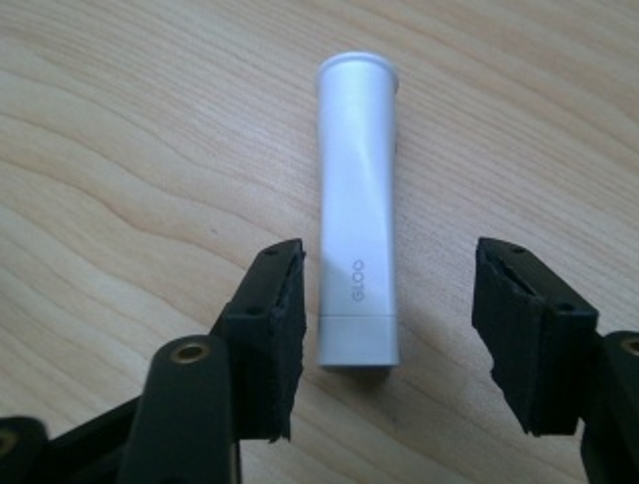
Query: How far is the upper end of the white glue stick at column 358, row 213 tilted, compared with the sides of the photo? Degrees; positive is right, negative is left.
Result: -1
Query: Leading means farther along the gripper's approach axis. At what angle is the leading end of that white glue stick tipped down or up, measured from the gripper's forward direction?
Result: Up by 53°
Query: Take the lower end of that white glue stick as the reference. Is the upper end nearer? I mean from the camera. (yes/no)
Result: No
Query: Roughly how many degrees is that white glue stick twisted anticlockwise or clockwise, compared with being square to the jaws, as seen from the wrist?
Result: Anticlockwise by 1°
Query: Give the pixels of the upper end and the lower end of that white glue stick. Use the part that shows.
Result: column 356, row 51 and column 360, row 368
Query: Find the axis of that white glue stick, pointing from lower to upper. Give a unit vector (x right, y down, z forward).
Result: x=0.02, y=-0.94, z=0.33
